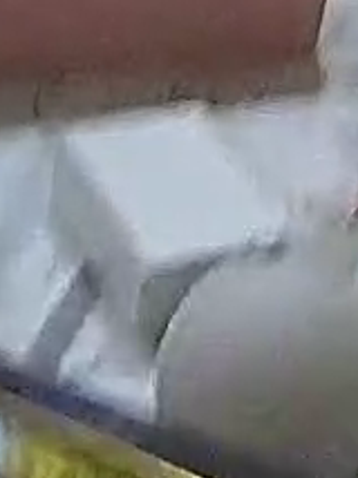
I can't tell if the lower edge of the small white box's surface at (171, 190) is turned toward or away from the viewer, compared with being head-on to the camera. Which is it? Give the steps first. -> Normal (right, down, forward): [0.17, -0.78, -0.60]
Result: toward
